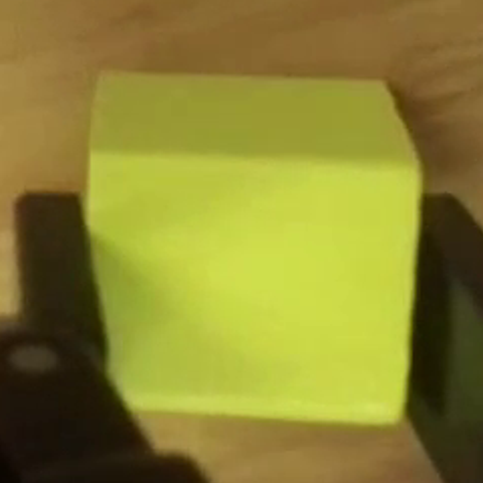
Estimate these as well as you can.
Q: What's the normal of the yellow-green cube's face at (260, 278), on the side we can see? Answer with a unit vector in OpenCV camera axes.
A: x=0.01, y=0.22, z=-0.98
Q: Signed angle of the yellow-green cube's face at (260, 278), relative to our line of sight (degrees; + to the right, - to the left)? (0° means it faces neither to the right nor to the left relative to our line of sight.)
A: 1
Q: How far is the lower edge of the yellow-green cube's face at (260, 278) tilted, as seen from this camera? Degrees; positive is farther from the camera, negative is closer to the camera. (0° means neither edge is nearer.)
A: 14
